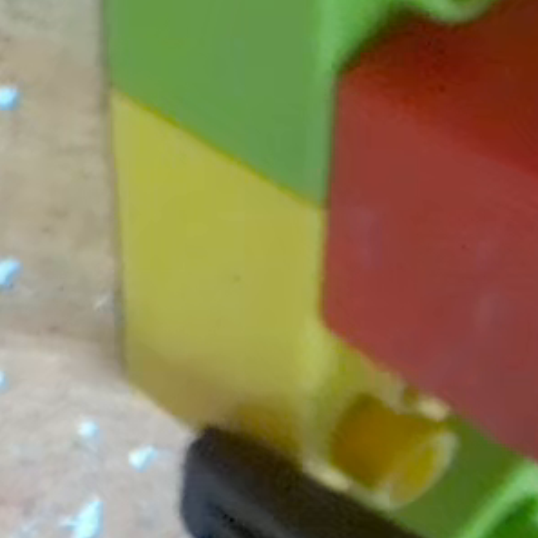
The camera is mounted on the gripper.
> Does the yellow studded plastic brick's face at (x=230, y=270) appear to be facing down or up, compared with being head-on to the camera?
Down.
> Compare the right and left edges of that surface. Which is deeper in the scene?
Left.
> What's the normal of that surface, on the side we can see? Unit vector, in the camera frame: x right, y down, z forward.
x=-0.53, y=0.67, z=-0.52
